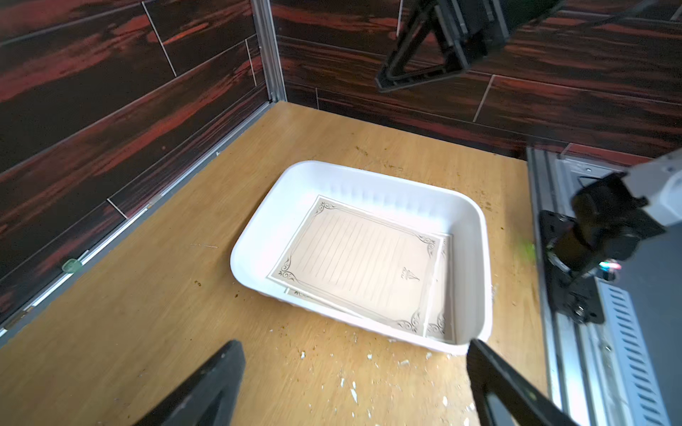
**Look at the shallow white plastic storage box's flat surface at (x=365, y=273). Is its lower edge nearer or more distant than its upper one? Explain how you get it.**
Normal (right, down, forward): x=-0.01, y=-0.63, z=-0.78
Result: Nearer

